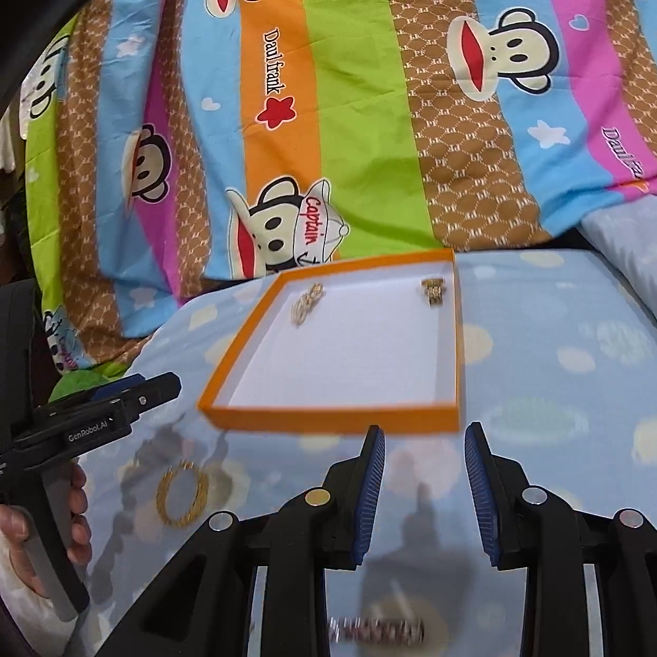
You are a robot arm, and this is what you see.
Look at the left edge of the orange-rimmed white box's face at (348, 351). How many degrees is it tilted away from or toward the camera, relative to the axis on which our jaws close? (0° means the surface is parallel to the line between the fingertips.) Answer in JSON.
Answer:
{"direction": "away", "degrees": 8}
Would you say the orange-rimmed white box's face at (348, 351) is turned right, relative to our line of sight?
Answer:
No.
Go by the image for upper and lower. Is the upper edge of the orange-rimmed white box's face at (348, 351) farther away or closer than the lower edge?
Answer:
Farther away.
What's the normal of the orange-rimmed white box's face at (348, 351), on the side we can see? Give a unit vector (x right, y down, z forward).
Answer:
[-0.32, -0.76, -0.57]
